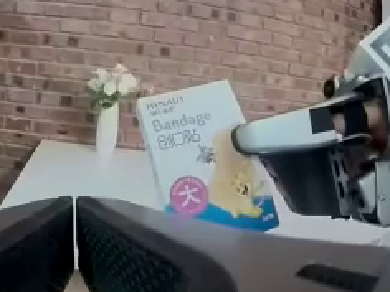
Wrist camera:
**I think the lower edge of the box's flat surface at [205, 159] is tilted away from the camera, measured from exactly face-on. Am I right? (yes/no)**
No.

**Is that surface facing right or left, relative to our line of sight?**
Right.

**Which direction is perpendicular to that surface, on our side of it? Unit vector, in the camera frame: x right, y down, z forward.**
[0.29, -0.20, -0.94]

